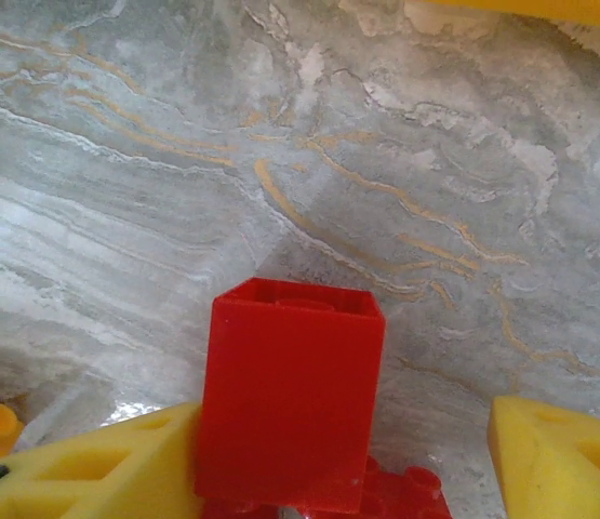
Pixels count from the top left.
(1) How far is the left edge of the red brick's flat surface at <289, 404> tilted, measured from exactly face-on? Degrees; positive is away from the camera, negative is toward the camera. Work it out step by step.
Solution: Normal (right, down, forward): x=-0.11, y=0.07, z=-0.99
Result: 8
